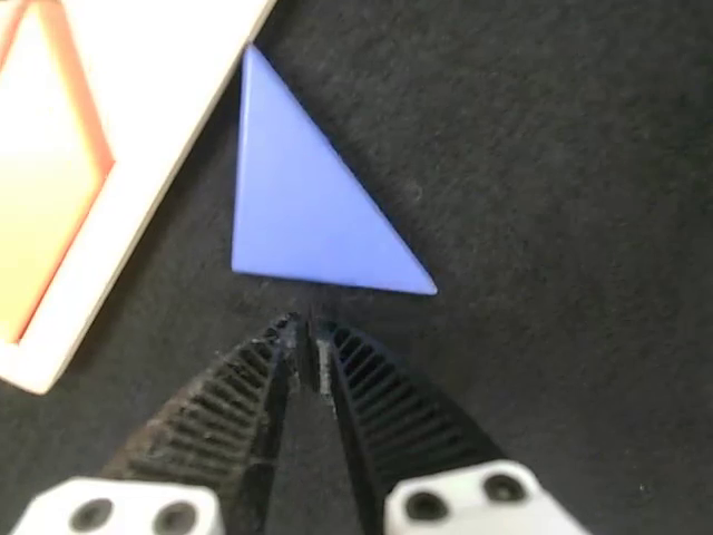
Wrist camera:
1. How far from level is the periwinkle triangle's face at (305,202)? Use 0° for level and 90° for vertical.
4°.
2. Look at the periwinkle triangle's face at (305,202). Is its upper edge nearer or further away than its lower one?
Nearer.
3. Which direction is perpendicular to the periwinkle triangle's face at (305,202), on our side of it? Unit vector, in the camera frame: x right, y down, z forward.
x=0.10, y=0.34, z=-0.93
